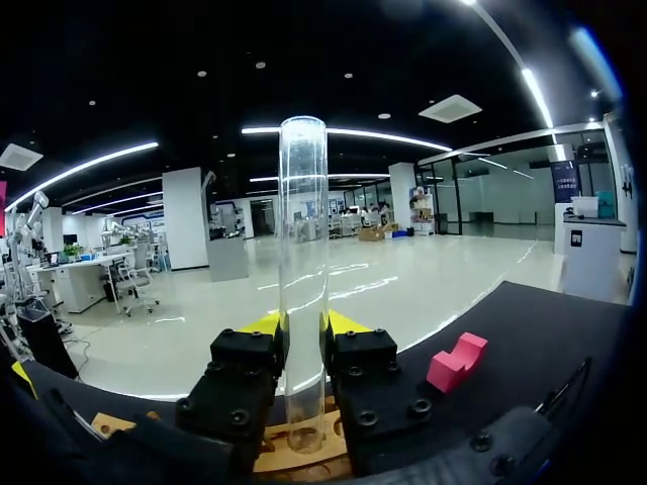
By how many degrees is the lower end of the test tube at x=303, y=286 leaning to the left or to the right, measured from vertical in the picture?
1 deg to the right
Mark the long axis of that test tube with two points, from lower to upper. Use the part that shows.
x=307, y=452 and x=302, y=116
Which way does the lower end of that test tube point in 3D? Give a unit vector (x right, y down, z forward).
[0.01, 1.00, 0.00]
